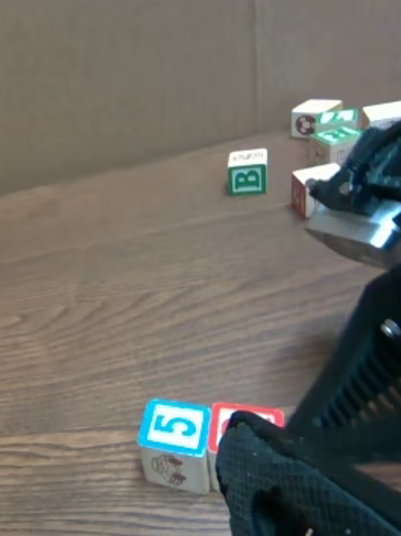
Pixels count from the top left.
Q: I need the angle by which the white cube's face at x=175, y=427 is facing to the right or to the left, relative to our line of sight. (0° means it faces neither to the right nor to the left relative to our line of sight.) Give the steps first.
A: Normal (right, down, forward): x=-0.10, y=-0.82, z=-0.57
Result: Left by 6 degrees.
